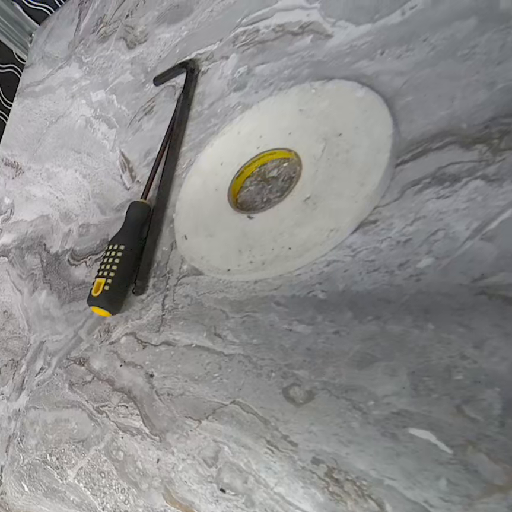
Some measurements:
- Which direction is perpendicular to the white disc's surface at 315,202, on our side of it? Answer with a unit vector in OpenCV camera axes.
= [-0.41, -0.41, -0.82]
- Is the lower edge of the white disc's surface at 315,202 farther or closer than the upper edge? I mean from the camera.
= closer
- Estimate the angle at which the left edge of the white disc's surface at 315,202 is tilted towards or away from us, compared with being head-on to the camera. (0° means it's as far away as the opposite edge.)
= away from us by 23°
